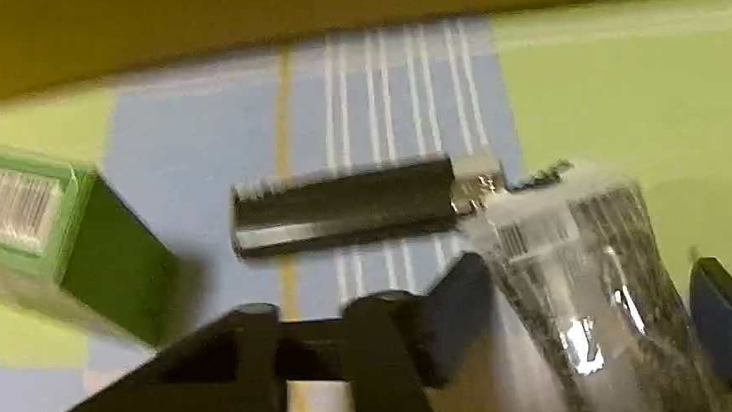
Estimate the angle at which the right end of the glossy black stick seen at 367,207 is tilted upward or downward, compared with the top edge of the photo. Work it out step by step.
Ends: right 505,181; left 230,231
Result: 10° up
